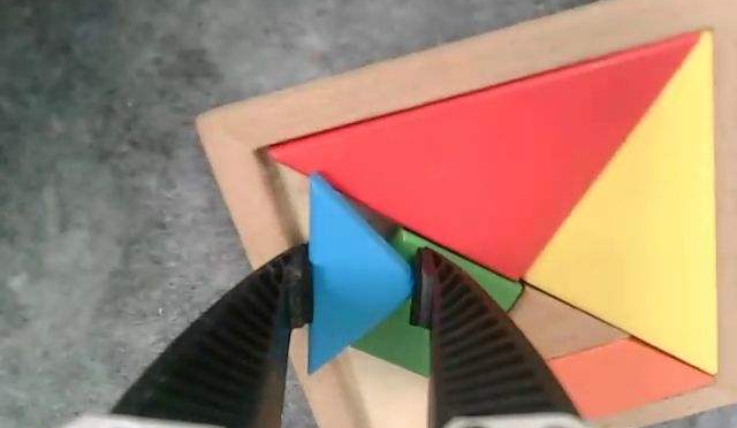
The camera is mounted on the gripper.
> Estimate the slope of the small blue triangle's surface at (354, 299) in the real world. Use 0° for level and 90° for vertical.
7 degrees.
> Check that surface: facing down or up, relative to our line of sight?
Down.
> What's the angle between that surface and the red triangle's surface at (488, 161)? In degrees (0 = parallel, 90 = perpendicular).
7 degrees.
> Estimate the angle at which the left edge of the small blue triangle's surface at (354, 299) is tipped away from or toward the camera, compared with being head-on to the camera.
3 degrees away.
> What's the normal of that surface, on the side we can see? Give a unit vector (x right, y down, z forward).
[-0.02, 0.43, -0.90]
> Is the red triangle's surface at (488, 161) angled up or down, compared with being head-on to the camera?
Down.
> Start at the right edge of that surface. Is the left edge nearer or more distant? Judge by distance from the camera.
Nearer.
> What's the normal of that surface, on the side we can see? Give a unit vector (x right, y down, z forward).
[0.09, 0.41, -0.91]
